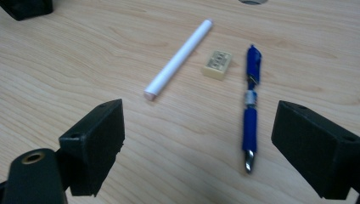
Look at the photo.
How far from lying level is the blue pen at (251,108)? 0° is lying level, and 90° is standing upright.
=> 0°
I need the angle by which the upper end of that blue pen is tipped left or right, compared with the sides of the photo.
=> Right by 3°
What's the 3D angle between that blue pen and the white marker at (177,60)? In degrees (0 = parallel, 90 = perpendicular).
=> 15°
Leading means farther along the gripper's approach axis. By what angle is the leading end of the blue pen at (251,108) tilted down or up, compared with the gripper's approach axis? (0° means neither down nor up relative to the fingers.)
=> Up by 37°
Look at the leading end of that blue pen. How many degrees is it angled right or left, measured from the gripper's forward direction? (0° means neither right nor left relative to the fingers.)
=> Right by 18°
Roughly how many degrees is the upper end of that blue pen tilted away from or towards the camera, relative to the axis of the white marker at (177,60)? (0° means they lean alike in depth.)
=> Towards by 2°
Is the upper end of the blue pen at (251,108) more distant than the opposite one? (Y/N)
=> Y
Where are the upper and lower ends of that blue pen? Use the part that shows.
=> (253,45) and (247,173)
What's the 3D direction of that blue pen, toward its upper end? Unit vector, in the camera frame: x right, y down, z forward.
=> x=0.26, y=-0.79, z=0.56
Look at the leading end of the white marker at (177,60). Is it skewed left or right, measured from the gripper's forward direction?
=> Right
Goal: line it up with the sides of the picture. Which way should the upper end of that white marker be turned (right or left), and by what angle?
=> Turn it left by 40°
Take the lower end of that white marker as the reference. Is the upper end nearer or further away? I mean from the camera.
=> Further away
